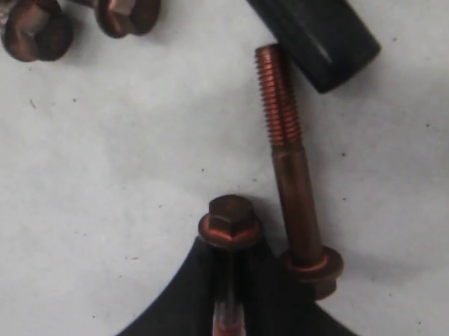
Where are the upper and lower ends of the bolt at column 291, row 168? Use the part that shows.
column 270, row 45 and column 315, row 299

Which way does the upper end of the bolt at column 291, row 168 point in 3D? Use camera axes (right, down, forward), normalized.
[-0.21, -0.95, -0.24]

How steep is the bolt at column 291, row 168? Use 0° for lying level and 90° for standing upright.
5 degrees

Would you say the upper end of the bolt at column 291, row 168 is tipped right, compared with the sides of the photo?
no

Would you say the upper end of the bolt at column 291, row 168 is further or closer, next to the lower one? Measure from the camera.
closer

